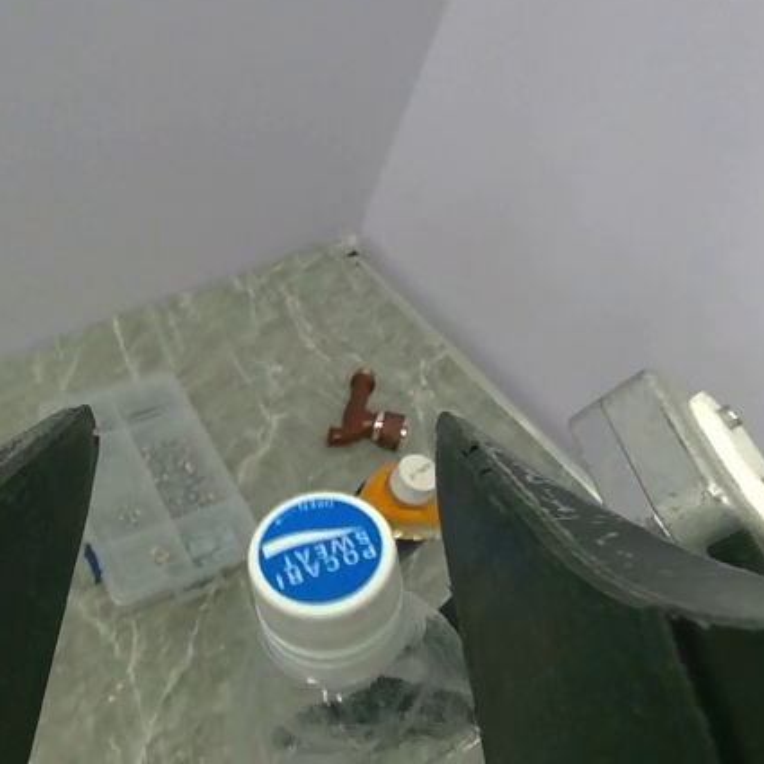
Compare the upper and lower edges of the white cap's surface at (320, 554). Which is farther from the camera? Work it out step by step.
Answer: Normal (right, down, forward): x=-0.11, y=-0.63, z=-0.77
Result: the upper edge
